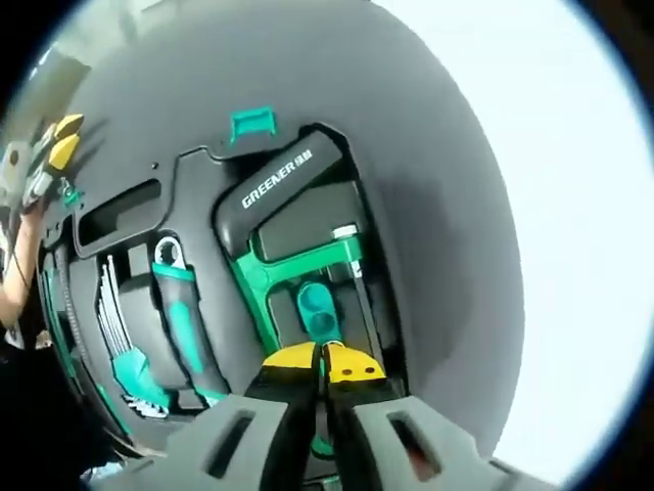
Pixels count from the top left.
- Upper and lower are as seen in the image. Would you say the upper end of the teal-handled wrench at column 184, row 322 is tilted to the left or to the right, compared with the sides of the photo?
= Left
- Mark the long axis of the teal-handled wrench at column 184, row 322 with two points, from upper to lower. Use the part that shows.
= column 166, row 236 and column 219, row 402
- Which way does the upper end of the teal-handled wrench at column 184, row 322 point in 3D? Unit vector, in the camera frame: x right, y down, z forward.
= x=-0.24, y=-0.97, z=0.03
